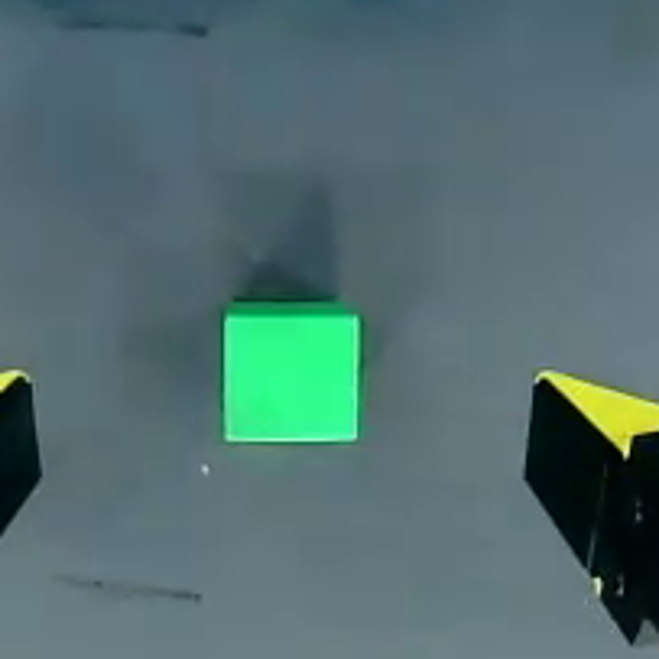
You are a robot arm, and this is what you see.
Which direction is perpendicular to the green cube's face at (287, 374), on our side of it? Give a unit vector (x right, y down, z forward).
[0.07, 0.11, -0.99]
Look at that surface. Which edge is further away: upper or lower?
lower
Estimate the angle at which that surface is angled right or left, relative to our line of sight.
0 degrees
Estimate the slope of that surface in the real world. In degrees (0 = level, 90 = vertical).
1 degree
